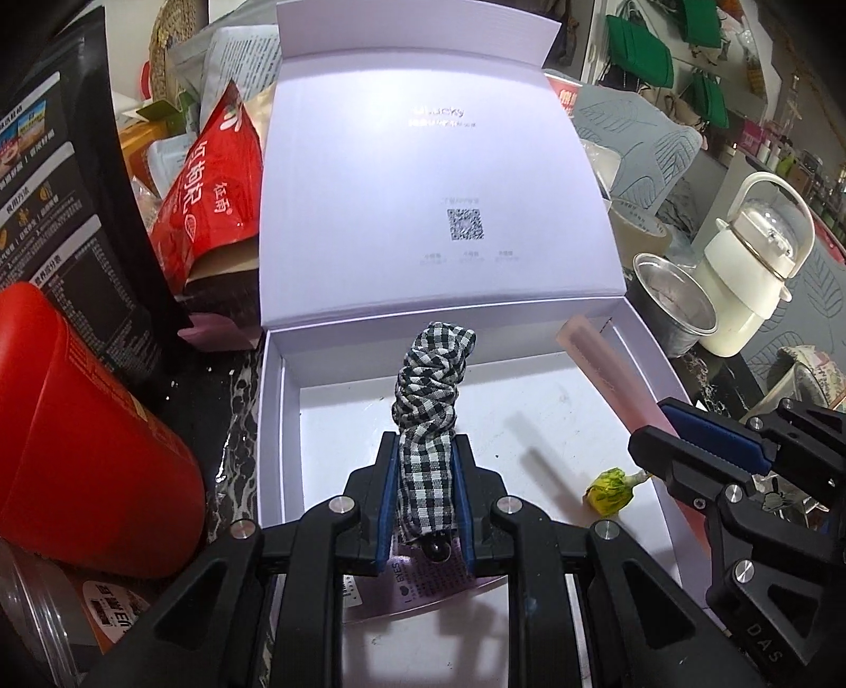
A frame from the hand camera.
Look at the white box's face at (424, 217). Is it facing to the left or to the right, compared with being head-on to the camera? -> Right
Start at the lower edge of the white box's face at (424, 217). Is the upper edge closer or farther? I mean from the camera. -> Farther
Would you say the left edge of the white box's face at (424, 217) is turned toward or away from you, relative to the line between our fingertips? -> Toward
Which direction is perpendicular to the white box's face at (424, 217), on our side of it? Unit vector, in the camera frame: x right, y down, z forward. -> [0.17, -0.08, -0.98]
